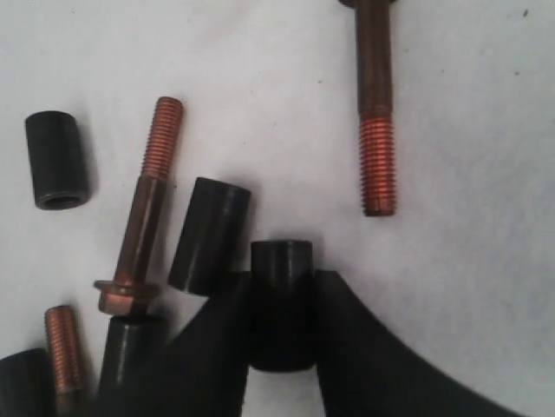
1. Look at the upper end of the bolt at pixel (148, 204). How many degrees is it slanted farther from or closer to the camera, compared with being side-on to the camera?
Farther by 4°
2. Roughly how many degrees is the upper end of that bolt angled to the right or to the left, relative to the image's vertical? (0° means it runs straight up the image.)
Right by 13°
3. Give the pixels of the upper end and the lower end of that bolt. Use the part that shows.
(171, 97) and (122, 316)
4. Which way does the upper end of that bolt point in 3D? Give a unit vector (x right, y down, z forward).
[0.17, -0.98, 0.11]
